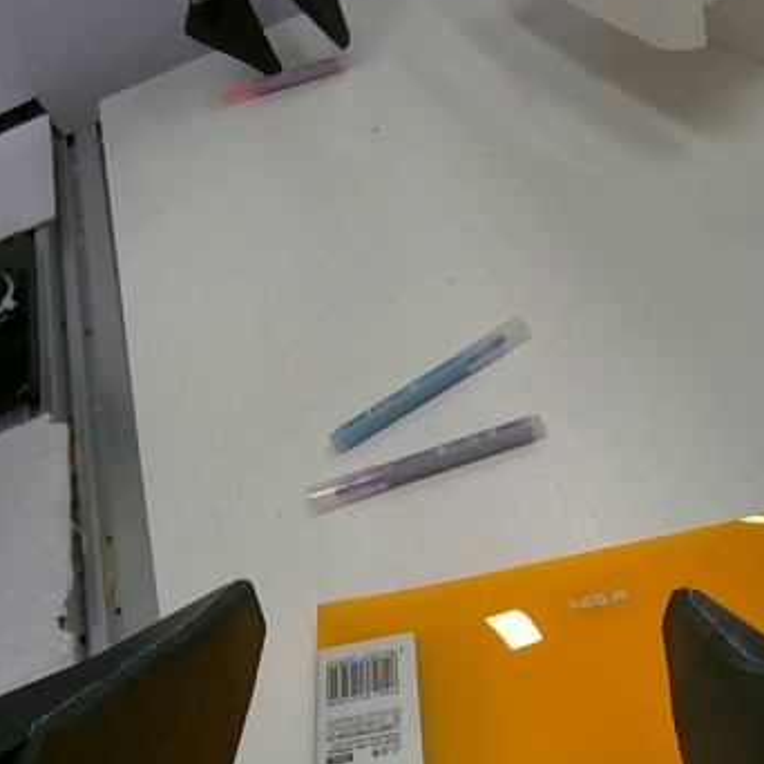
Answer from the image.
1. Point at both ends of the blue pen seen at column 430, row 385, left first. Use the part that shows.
column 333, row 445 and column 527, row 325
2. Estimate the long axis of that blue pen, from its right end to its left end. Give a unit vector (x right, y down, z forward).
x=-0.84, y=0.52, z=-0.18
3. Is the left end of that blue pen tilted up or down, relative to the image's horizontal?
down
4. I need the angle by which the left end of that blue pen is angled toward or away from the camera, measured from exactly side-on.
toward the camera by 13 deg
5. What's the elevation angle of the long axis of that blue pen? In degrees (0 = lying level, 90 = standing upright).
2 deg
